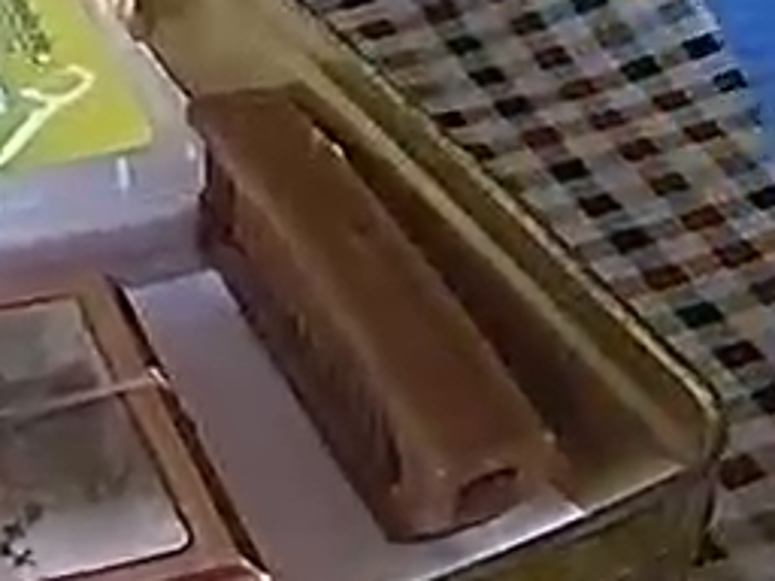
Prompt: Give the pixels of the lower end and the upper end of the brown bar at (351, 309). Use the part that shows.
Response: (486, 521) and (218, 93)

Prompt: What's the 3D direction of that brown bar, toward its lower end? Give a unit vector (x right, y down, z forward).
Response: [0.40, 0.62, -0.67]

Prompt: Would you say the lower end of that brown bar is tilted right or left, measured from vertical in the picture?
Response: right

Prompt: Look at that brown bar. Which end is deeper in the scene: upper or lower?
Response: the upper end

